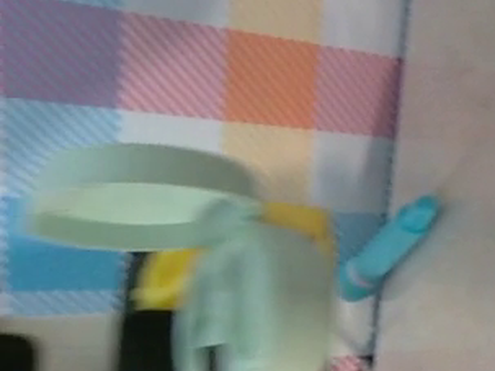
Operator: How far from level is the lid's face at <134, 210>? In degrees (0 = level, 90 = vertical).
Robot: 87 degrees
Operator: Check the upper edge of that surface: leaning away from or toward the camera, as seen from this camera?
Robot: toward
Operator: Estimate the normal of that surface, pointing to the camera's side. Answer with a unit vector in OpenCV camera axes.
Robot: [-0.05, 0.94, -0.33]
